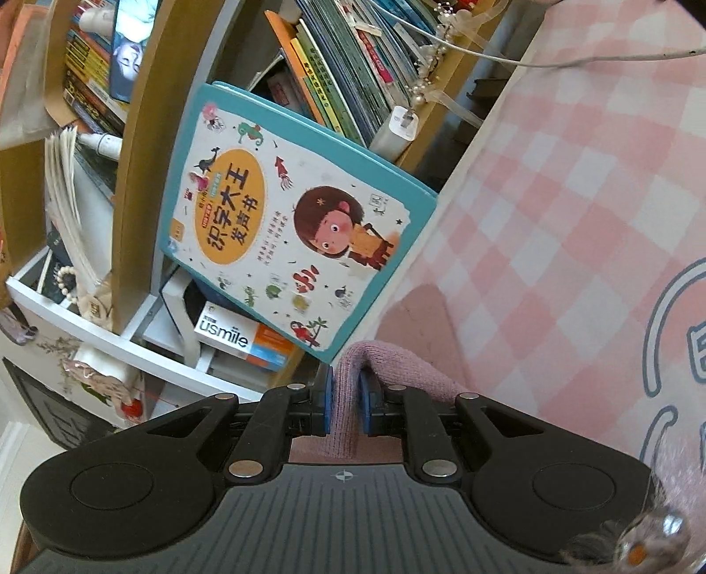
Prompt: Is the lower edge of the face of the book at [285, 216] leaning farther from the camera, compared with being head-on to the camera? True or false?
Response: true

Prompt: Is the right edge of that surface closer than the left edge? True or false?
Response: true

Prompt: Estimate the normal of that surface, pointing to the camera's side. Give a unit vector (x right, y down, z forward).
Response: x=-0.28, y=0.44, z=-0.86

